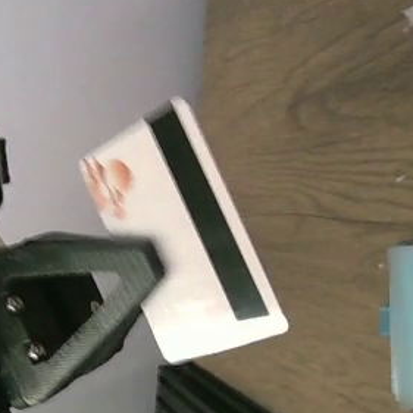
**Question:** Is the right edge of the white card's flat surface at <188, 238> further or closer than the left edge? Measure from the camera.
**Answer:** Closer.

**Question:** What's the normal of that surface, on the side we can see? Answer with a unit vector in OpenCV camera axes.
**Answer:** x=-0.49, y=0.19, z=-0.85

